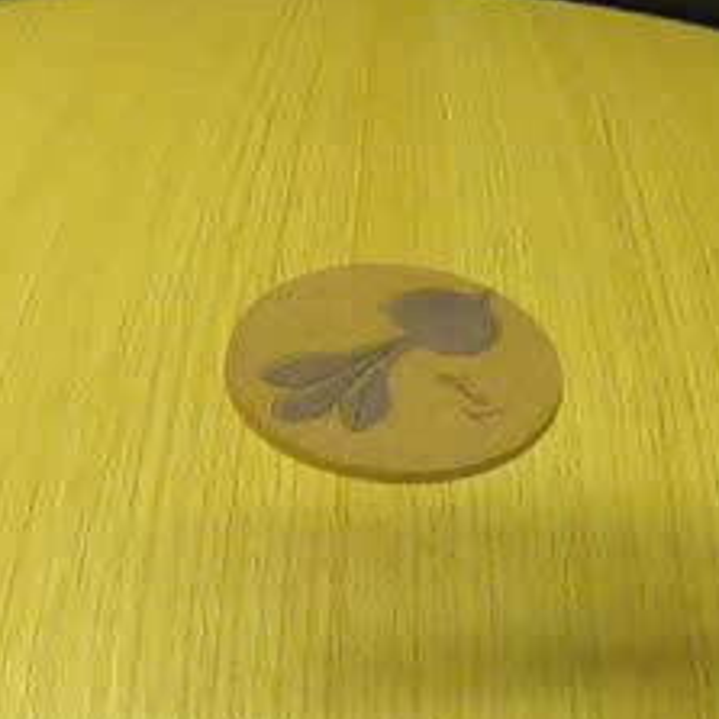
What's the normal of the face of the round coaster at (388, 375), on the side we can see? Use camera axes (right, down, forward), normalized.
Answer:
[0.08, -0.74, -0.66]
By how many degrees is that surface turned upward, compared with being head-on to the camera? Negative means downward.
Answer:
47
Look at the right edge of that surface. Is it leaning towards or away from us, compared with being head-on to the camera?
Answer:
Away from us
